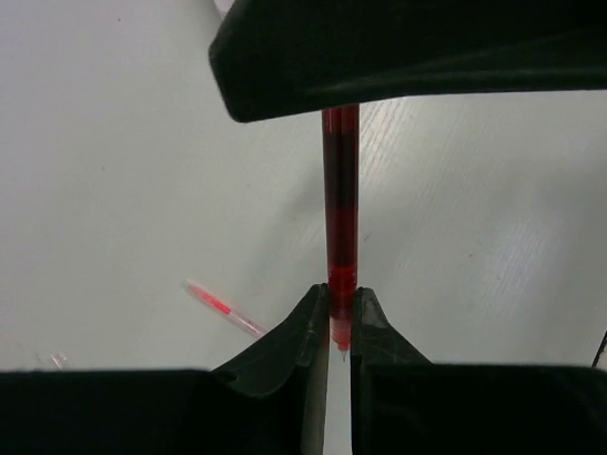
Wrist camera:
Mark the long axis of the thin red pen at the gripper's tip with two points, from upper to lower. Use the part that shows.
<342, 104> and <341, 351>

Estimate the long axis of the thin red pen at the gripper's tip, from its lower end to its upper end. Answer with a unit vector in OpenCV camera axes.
[-0.04, -0.85, -0.53]

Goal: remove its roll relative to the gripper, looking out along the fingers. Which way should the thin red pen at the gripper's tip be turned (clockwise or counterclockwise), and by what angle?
Turn it 2° counterclockwise.

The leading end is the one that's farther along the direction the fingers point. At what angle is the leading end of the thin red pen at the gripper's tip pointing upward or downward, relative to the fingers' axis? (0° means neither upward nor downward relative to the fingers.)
74° upward.

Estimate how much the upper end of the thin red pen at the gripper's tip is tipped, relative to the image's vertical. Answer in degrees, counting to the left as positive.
0

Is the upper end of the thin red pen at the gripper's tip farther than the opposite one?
No.

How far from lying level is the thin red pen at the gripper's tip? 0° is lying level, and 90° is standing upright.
38°.

